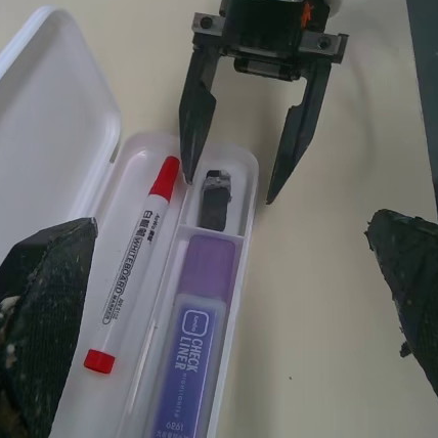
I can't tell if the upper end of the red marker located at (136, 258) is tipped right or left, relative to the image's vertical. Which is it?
Right
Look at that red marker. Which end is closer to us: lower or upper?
The lower end
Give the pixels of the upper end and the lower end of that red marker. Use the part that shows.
(173, 156) and (95, 370)
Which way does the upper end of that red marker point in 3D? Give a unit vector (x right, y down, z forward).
[0.24, -0.86, 0.46]
